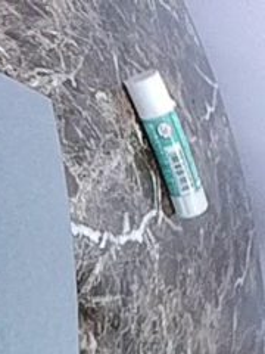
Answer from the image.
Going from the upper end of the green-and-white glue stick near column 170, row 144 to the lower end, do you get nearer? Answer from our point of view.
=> no
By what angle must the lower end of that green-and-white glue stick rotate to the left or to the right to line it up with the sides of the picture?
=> turn it left by 21 degrees
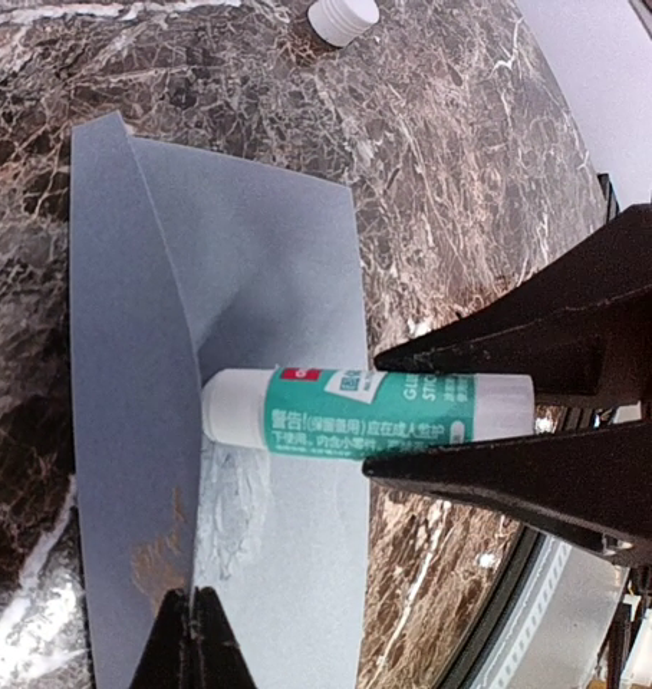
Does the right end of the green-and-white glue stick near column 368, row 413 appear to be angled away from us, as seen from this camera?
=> no
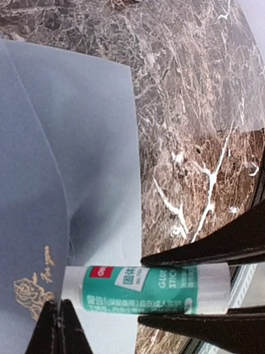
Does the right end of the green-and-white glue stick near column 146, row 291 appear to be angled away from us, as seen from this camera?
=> no
